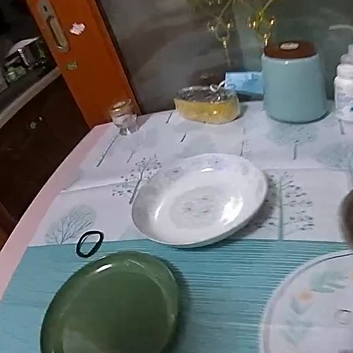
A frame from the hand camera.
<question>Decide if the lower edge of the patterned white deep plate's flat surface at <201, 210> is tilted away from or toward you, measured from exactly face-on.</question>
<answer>Toward</answer>
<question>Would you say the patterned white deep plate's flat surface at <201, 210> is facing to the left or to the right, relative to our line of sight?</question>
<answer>Left</answer>
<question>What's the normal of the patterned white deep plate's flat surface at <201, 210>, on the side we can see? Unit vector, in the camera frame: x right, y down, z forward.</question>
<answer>[-0.29, -0.79, -0.54]</answer>
